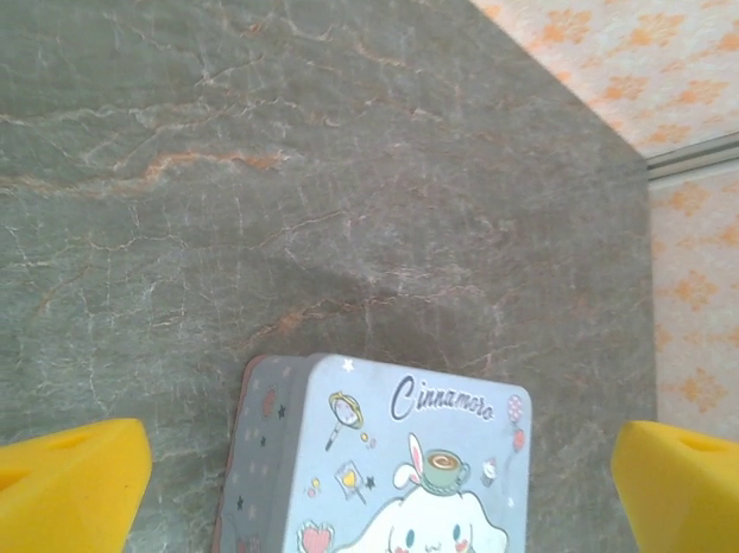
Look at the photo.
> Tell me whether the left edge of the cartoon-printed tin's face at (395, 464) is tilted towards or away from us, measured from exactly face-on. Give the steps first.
Normal (right, down, forward): (0.62, -0.10, -0.78)
Result: towards
